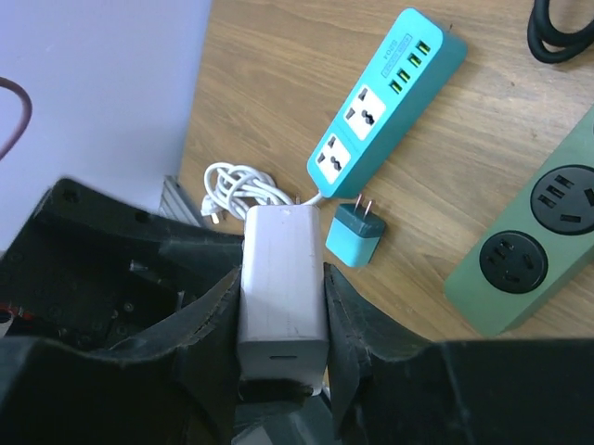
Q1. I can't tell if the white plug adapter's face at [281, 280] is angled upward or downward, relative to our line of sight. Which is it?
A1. up

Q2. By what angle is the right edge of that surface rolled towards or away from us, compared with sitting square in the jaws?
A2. 0°

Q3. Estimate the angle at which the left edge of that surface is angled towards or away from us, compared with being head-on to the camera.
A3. 3° away

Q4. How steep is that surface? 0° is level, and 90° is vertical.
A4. 63°

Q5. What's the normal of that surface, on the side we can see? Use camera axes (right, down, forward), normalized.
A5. [-0.01, -0.66, -0.75]

